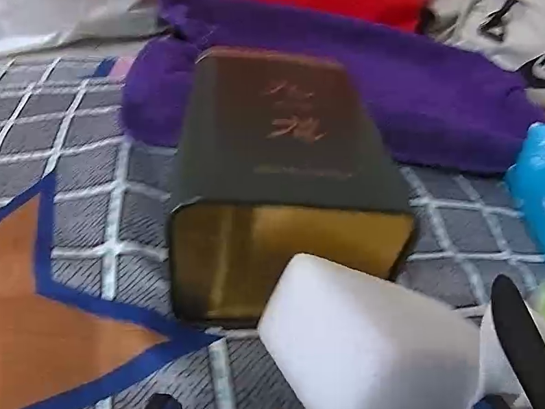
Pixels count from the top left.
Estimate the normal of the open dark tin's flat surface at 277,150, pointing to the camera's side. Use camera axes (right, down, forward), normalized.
(0.15, -0.74, -0.66)
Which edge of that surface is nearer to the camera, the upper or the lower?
lower
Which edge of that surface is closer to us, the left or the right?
left
